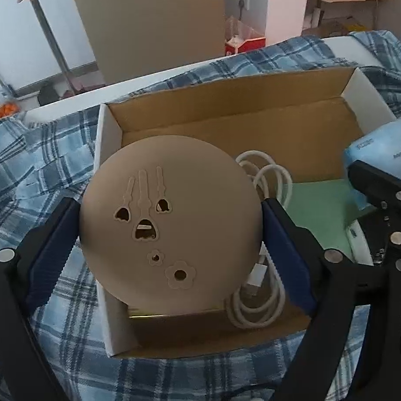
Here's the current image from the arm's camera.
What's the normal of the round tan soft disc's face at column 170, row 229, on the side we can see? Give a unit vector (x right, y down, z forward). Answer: x=0.05, y=-0.05, z=-1.00
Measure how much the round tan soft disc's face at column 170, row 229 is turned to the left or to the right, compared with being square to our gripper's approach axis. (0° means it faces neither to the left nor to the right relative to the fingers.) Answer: 5° to the left
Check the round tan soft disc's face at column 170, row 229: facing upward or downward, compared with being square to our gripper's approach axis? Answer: upward
